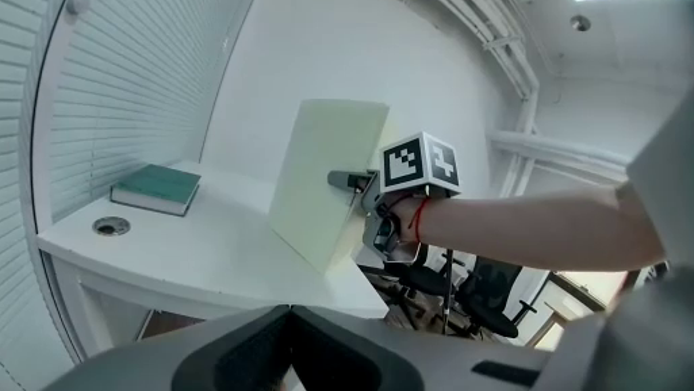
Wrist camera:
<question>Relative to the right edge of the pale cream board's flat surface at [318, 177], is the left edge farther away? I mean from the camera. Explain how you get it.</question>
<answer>Normal (right, down, forward): [-0.57, -0.10, -0.82]
Result: Yes</answer>
